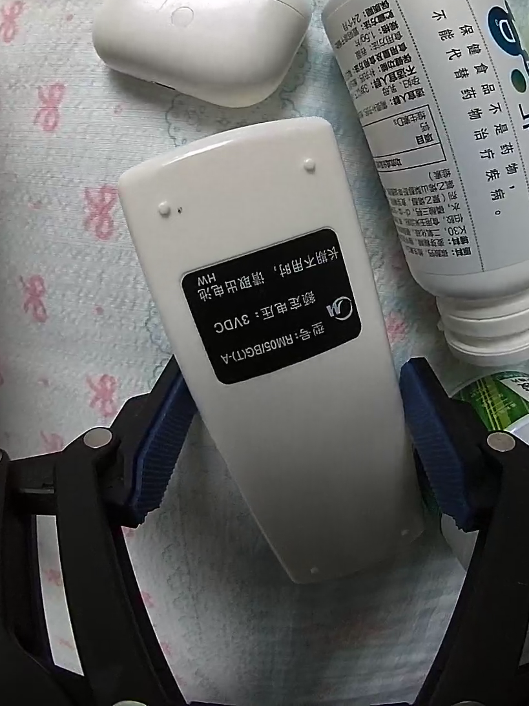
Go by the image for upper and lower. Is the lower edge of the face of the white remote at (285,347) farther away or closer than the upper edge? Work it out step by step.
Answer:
Normal (right, down, forward): [0.10, 0.35, -0.93]
Result: Farther away
